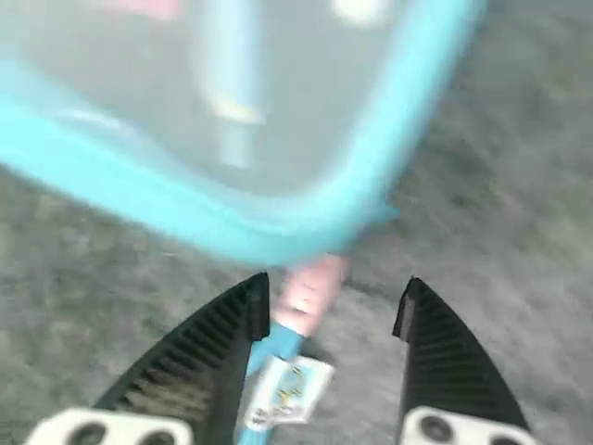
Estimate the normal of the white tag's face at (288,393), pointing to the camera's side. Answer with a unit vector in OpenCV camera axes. (-0.04, 0.30, -0.95)
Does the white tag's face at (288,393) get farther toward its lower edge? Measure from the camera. Yes.
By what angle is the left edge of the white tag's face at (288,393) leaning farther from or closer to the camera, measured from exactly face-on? 4 degrees farther from the camera.
